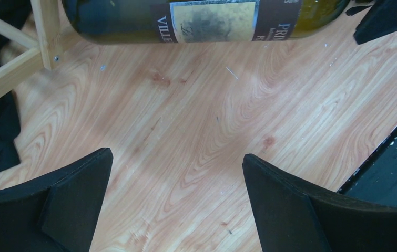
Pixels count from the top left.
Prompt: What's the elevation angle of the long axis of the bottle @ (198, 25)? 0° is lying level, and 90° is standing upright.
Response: 3°

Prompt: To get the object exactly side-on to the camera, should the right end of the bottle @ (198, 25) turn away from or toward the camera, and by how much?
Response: turn it away from the camera by 3°

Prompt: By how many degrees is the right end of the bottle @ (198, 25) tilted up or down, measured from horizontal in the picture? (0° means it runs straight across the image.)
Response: up by 1°

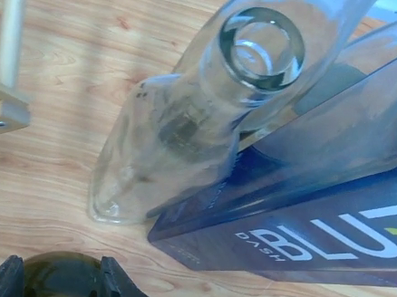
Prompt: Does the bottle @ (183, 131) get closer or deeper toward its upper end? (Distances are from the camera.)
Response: closer

